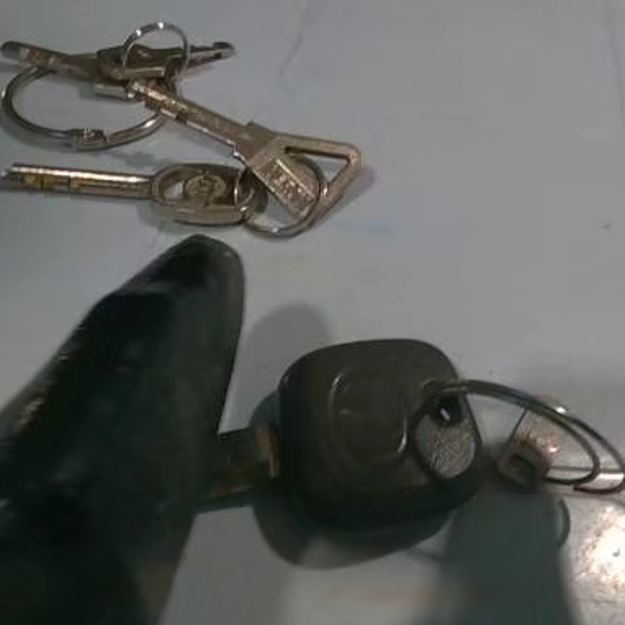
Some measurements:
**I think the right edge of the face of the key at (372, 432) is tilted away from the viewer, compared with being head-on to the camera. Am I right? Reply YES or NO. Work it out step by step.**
Normal (right, down, forward): (0.09, -0.61, -0.79)
Result: YES

